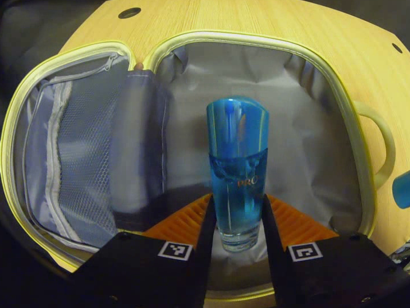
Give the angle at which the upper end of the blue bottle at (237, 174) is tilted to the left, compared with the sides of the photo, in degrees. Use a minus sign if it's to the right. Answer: 1
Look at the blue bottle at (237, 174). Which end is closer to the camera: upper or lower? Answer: upper
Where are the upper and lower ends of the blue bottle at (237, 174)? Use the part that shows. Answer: (236, 96) and (238, 251)
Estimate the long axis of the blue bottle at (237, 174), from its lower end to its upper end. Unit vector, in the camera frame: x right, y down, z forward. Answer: x=-0.06, y=-0.91, z=-0.42
